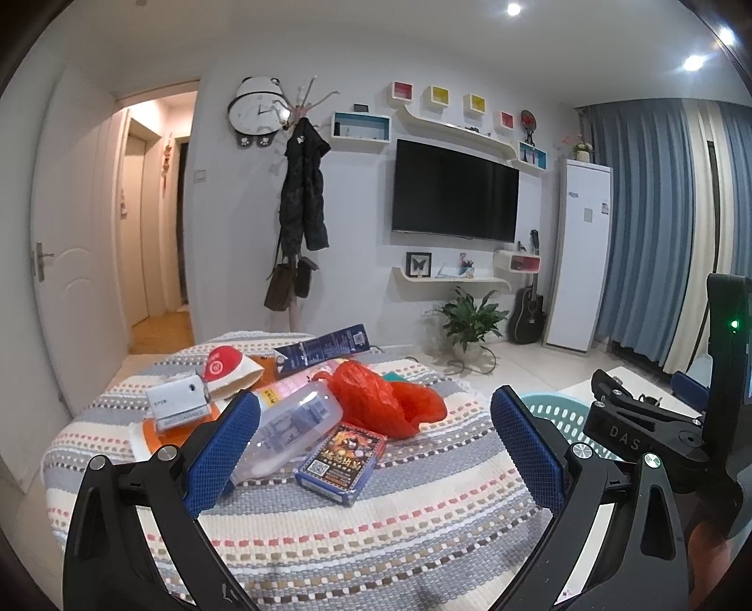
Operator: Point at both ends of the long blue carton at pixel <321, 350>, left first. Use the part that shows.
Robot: <275, 365> and <366, 334>
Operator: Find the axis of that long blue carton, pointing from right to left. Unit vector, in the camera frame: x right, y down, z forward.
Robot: x=-0.94, y=0.32, z=-0.09
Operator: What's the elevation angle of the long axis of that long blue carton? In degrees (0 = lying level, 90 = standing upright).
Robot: 20 deg
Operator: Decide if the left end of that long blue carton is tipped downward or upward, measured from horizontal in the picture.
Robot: down
